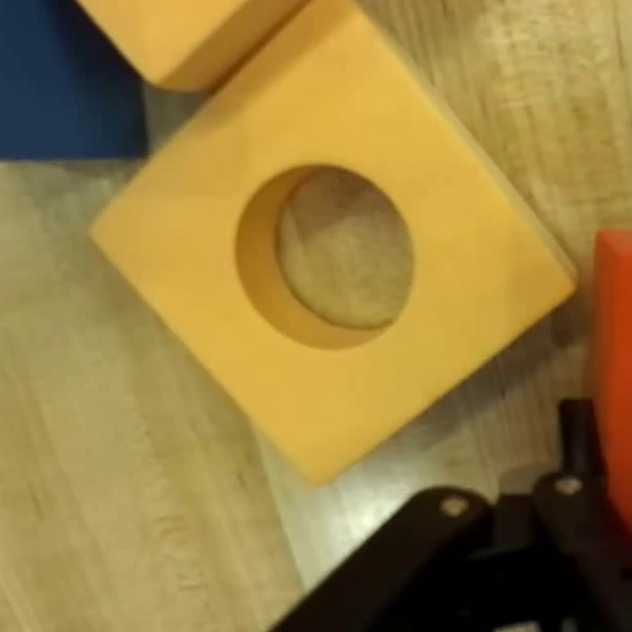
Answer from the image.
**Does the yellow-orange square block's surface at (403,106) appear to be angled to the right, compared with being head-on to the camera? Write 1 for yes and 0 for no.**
0

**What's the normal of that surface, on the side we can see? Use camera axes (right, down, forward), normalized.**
(-0.37, 0.14, -0.92)

